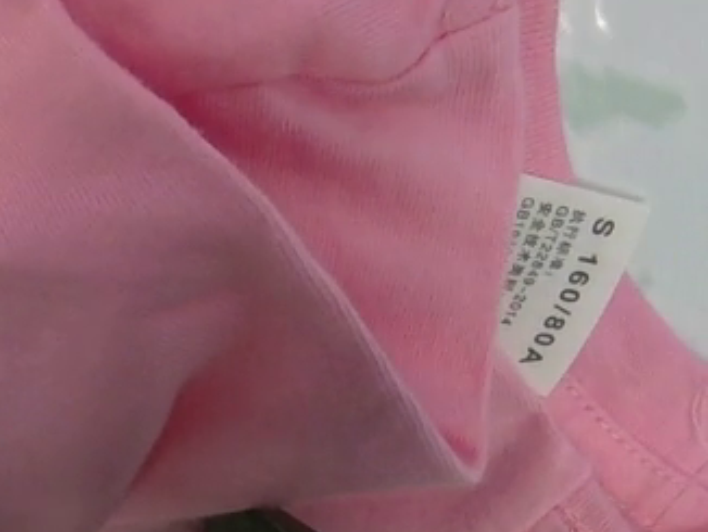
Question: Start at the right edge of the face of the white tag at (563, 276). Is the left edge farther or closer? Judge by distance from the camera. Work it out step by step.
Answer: Normal (right, down, forward): [0.26, 0.34, -0.91]
Result: closer

